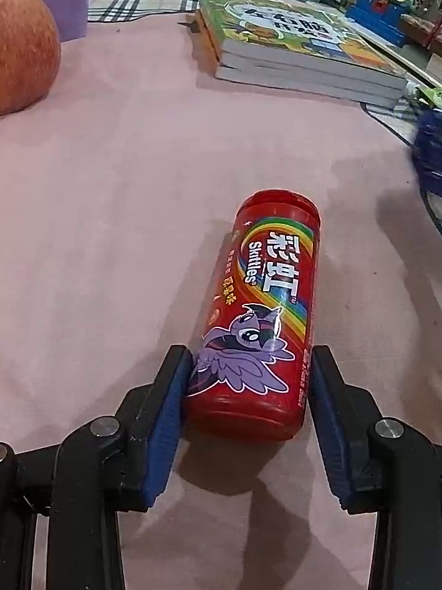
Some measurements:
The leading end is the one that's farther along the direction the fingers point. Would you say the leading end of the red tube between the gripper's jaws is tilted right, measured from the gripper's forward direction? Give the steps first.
Ends: upper (275,189); lower (243,439)
Axis, lower to upper (right, down, forward): [0.17, -0.82, 0.55]
Fingers: [0.05, -0.35, 0.94]
Result: yes
